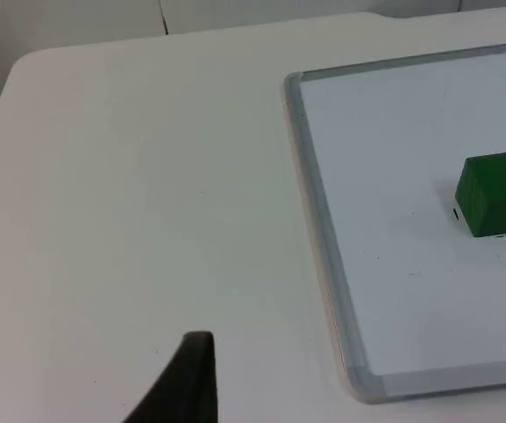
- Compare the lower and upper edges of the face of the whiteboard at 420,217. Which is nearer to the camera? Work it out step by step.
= Normal (right, down, forward): [-0.07, -0.65, -0.75]
Result: lower
